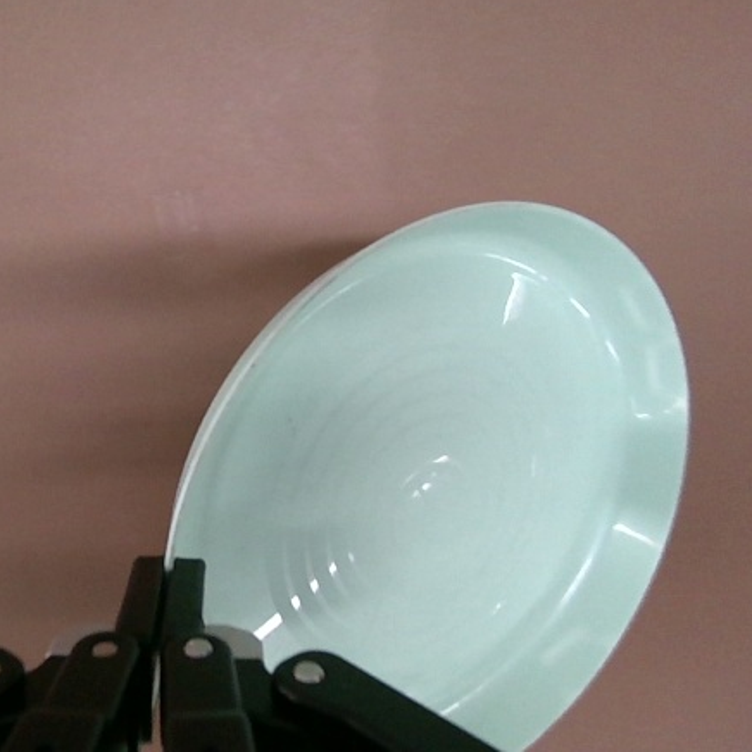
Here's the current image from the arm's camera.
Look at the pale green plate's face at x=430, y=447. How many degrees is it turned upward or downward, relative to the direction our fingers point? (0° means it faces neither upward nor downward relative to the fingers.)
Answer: Down by 12°
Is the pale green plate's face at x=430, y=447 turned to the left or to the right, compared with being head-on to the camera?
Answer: Right
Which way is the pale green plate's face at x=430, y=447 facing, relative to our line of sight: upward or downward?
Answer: Down
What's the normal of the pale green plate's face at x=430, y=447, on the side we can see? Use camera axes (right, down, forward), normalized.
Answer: x=0.48, y=0.32, z=-0.82
